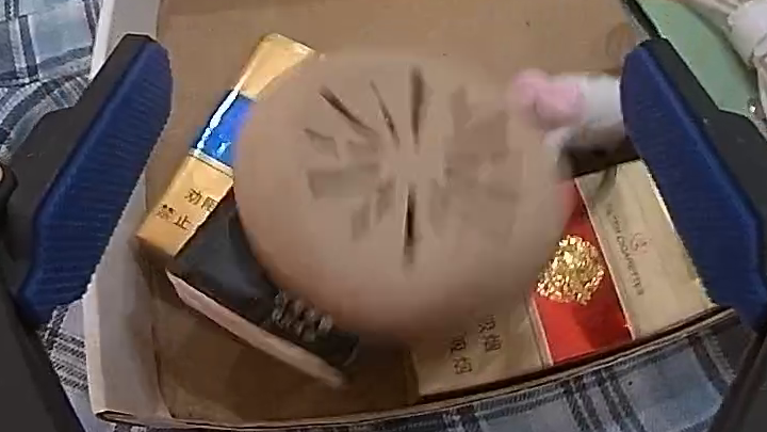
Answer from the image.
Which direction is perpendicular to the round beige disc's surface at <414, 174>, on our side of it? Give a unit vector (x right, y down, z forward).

x=0.06, y=-0.29, z=-0.96

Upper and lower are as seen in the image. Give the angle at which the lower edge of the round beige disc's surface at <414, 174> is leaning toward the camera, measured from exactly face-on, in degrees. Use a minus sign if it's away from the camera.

21

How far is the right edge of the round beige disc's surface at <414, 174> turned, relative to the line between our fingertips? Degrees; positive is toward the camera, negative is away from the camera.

-3

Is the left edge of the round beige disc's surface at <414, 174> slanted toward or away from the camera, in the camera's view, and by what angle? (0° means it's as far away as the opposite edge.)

Toward the camera by 6 degrees.

